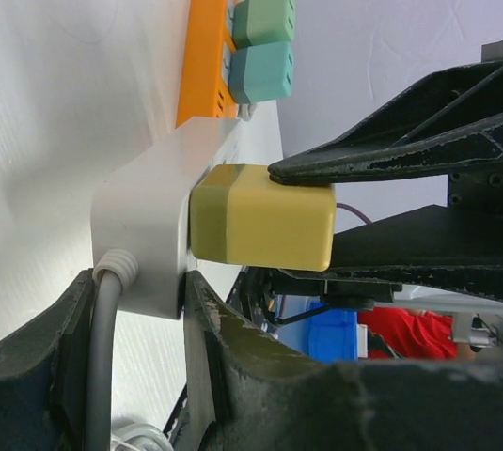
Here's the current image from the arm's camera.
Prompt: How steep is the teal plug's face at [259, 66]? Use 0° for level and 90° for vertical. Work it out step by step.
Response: Normal (right, down, forward): x=-0.22, y=-0.23, z=-0.95
Up: x=0.97, y=-0.02, z=-0.26
Result: 88°

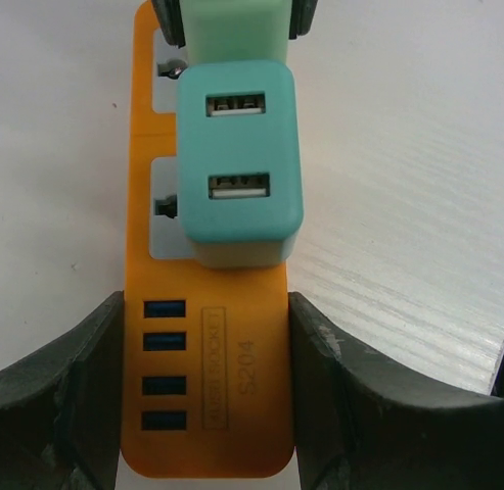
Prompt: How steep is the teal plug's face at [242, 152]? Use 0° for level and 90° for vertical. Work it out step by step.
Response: Normal (right, down, forward): x=0.01, y=-0.19, z=-0.98
Up: x=0.00, y=-0.28, z=-0.96
Result: 5°

